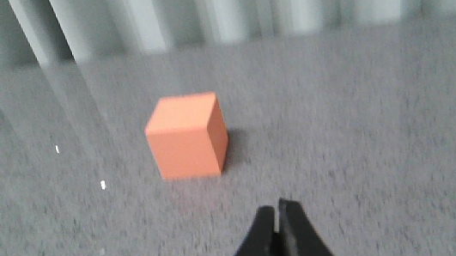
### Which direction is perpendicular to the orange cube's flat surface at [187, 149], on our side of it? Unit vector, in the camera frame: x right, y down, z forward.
(-0.11, 0.59, -0.80)

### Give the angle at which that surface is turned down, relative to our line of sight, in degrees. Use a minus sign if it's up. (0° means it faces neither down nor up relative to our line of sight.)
40

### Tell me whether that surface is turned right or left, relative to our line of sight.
Left.

